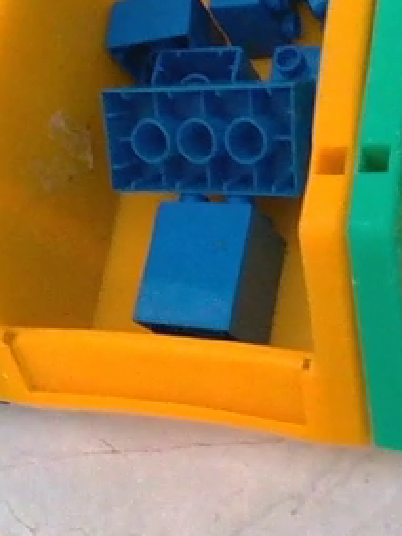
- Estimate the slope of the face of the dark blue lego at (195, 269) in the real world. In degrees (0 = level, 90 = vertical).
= 1°
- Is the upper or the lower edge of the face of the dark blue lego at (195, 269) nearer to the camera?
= lower
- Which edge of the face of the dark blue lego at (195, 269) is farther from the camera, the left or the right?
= left
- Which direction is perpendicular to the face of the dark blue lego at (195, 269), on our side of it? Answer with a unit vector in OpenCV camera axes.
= x=-0.42, y=-0.32, z=-0.85
